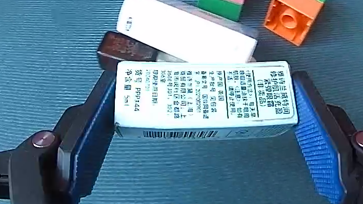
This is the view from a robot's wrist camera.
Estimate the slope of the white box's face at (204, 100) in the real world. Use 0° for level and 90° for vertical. 9 degrees.
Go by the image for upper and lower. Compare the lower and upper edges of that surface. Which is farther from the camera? Upper.
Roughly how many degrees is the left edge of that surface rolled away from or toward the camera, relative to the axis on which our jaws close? Toward by 3 degrees.
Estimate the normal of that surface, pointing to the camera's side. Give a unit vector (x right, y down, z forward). x=0.01, y=-0.31, z=-0.95
